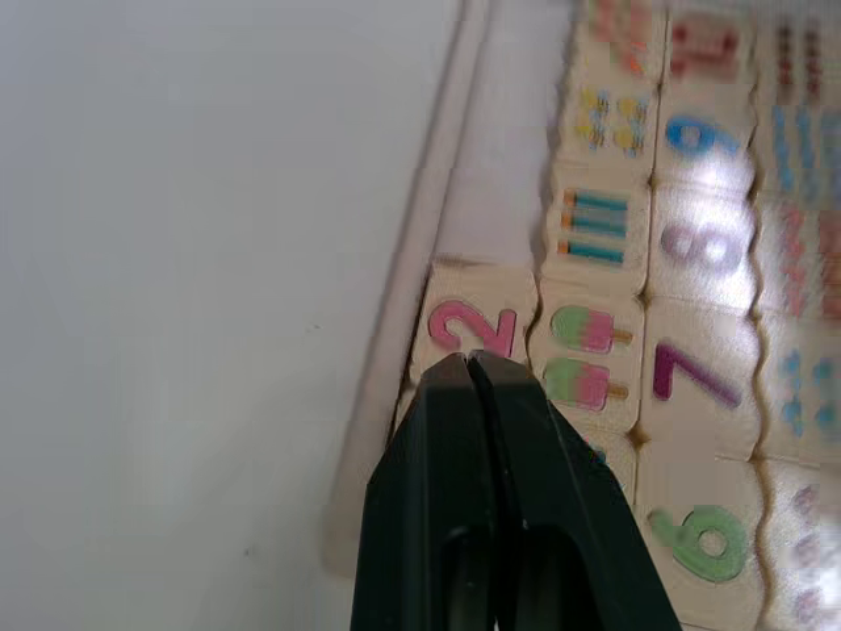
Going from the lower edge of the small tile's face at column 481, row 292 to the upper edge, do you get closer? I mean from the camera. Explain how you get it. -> Normal (right, down, forward): [-0.01, -0.44, -0.90]
Result: no
